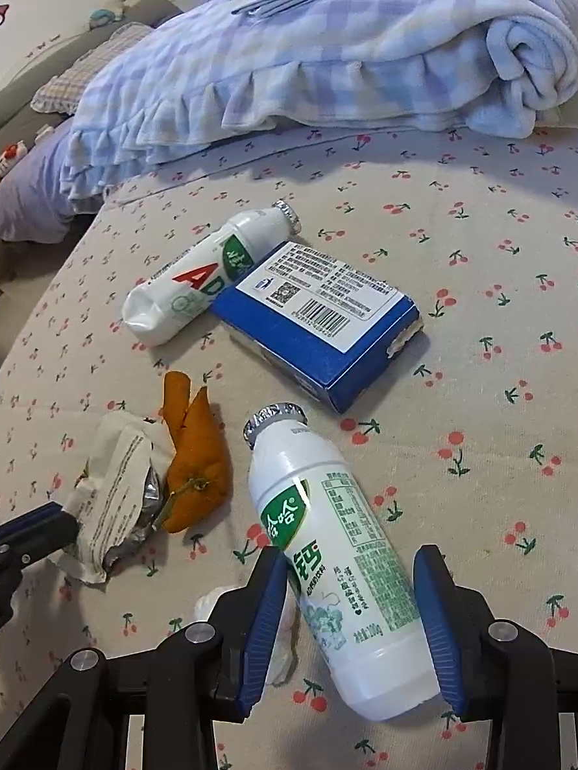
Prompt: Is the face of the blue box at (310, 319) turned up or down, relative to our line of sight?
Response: up

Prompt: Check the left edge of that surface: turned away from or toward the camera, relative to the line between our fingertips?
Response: away from the camera

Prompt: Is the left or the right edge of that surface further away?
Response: the left edge

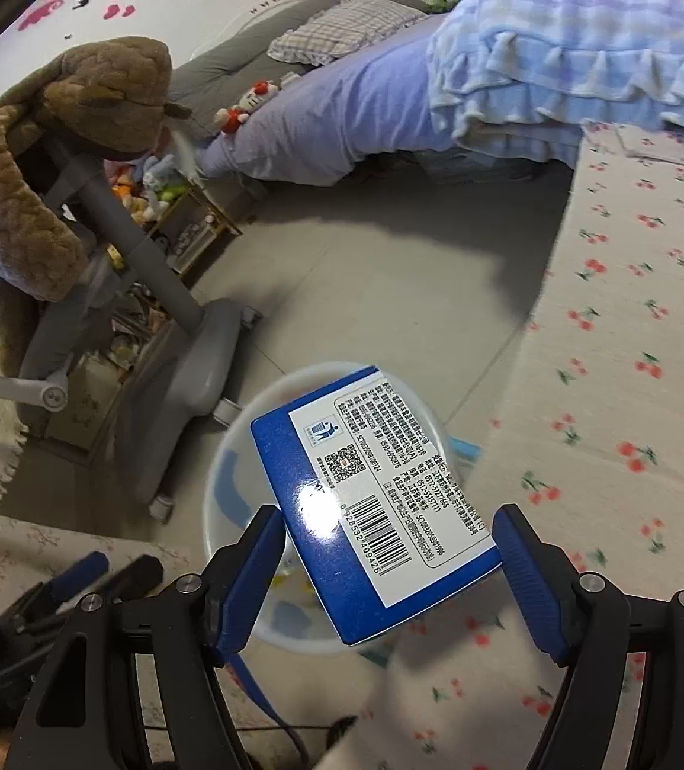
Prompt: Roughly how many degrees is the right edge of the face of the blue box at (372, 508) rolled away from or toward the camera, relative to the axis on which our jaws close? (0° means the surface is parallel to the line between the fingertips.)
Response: 3 degrees toward the camera

